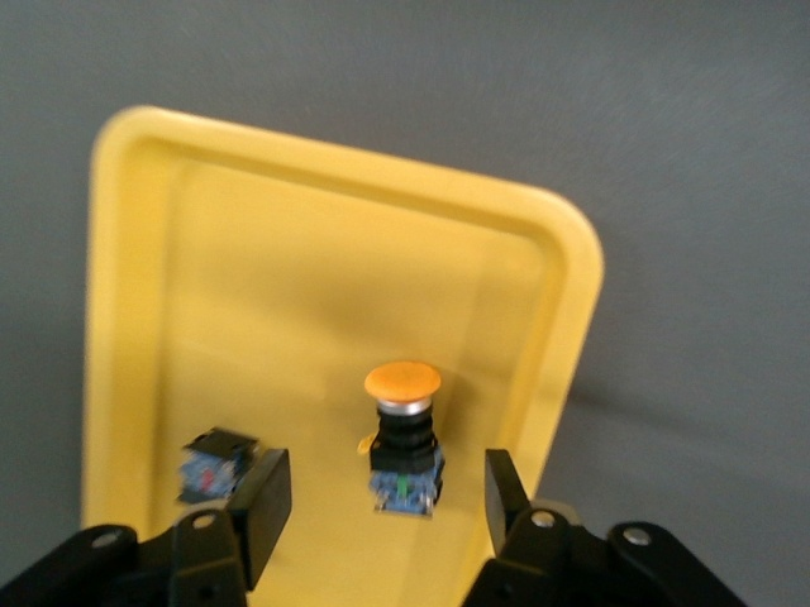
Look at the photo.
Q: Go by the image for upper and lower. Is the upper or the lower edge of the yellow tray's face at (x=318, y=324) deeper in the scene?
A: The lower edge
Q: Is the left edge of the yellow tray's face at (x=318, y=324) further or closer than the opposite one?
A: Further
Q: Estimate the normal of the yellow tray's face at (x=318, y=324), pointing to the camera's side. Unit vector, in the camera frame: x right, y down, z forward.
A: x=-0.24, y=0.21, z=-0.95
